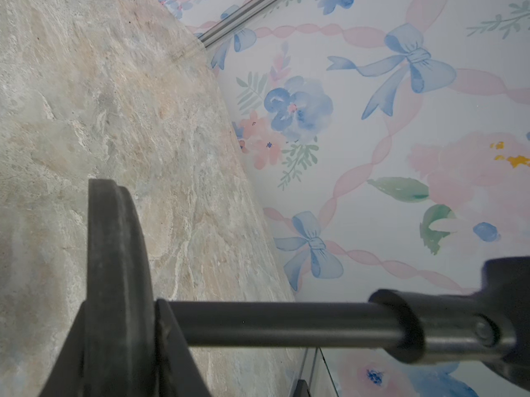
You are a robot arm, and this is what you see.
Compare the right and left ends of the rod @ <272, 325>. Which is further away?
the right end

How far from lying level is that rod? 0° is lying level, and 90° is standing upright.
49°

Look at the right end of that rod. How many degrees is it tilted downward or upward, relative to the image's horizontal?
0°

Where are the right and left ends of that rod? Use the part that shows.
<404, 325> and <170, 325>

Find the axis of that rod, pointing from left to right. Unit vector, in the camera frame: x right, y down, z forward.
[0.90, -0.04, 0.42]

